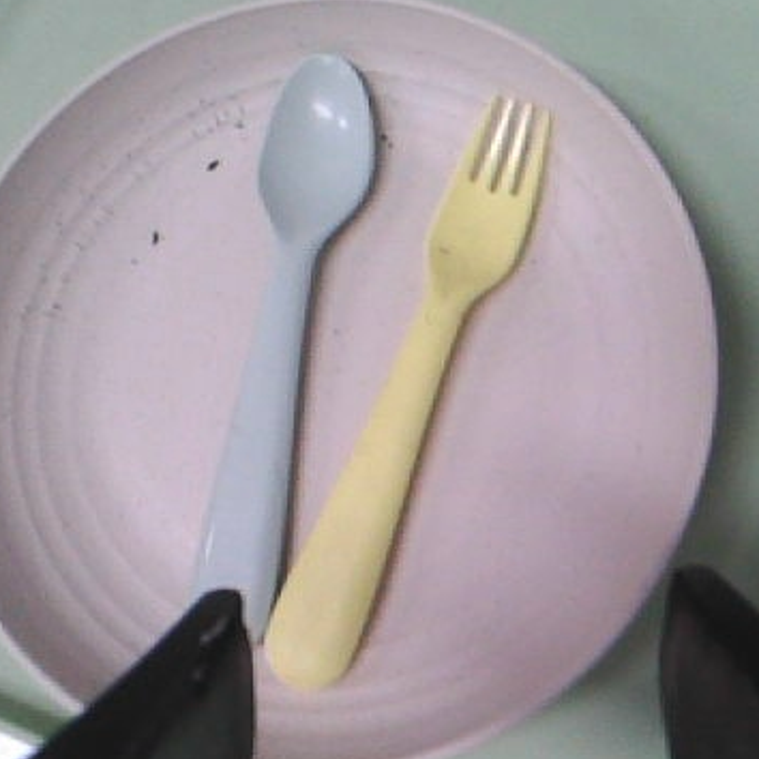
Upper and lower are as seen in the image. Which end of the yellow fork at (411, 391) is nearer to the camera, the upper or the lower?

the lower end

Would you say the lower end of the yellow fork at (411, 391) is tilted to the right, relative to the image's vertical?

no

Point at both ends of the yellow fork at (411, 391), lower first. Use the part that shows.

(288, 683) and (532, 104)

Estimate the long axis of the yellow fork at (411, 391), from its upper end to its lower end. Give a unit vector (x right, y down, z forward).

x=-0.39, y=0.90, z=-0.18

